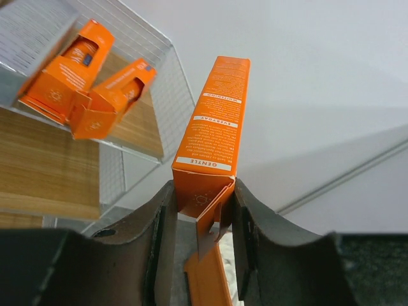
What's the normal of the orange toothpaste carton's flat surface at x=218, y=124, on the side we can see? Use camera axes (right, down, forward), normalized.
(0.06, -0.69, -0.72)

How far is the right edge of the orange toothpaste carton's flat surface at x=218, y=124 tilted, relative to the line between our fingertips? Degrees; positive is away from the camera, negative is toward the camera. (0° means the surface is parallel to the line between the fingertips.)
5

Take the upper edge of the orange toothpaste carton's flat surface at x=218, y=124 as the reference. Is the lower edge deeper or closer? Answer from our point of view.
Closer

